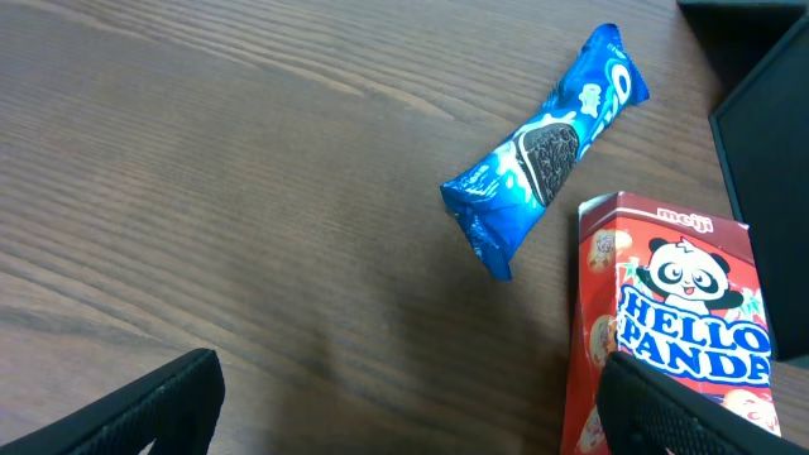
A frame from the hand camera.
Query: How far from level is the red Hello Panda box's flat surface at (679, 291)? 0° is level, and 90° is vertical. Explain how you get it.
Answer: Normal (right, down, forward): (-0.01, -0.56, -0.83)
Up: (0.09, -0.53, -0.84)
Result: 6°.
